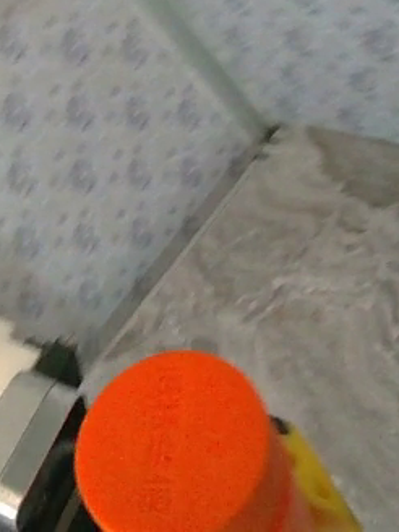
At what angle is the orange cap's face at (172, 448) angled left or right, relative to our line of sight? 11 degrees left
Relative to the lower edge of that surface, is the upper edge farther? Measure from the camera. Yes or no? yes
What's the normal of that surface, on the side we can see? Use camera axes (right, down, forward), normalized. x=-0.15, y=-0.63, z=-0.76
